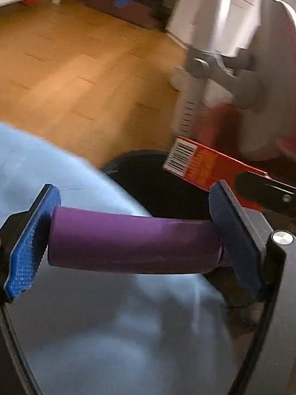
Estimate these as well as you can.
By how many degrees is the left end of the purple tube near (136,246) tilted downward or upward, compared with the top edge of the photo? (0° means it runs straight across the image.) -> upward by 5 degrees
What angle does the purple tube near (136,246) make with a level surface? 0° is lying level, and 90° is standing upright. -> 8 degrees
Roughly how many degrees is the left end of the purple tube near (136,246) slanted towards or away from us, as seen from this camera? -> towards us by 9 degrees
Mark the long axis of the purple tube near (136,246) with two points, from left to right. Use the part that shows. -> (49,234) and (225,248)
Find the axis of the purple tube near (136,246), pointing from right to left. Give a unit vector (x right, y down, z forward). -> (-0.98, -0.10, -0.16)
